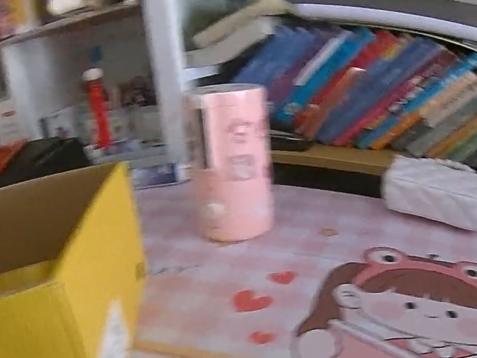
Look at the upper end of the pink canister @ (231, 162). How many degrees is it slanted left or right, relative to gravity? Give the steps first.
Ends: upper (224, 84); lower (237, 241)
Axis, lower to upper (right, down, forward): [-0.07, -0.95, -0.31]
Up: [-0.07, -0.95, -0.32]
Result: 0°
